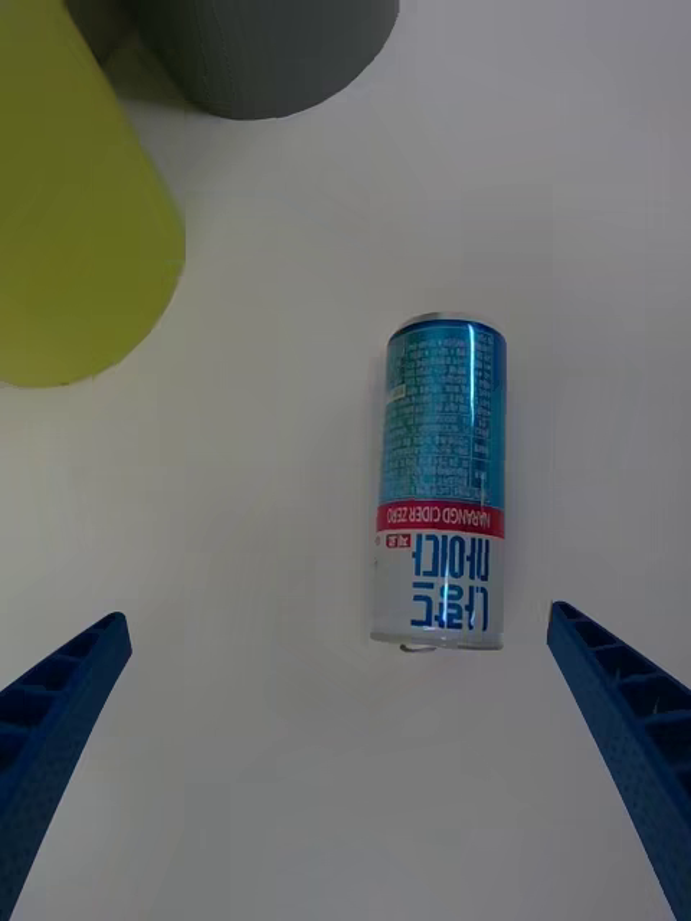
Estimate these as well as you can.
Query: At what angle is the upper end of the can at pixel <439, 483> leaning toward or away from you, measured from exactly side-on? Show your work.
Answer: Ends: upper <445, 315>; lower <433, 653>
Axis, lower to upper (right, down, forward): (0.07, -0.97, 0.24)
Result: Away by 13°
